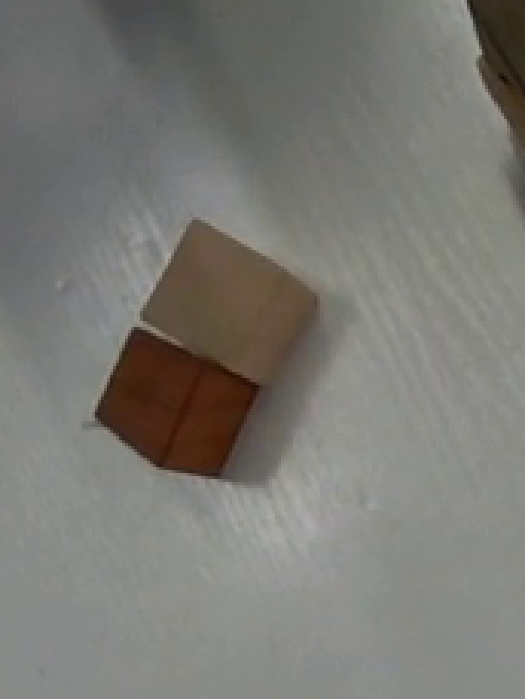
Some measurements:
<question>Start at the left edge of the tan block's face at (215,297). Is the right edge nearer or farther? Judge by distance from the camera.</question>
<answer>nearer</answer>
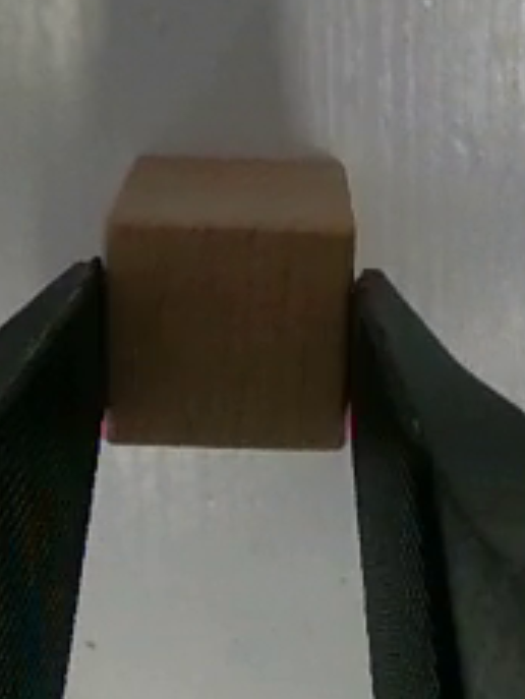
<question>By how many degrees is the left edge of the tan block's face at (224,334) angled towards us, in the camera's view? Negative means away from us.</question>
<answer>-3</answer>
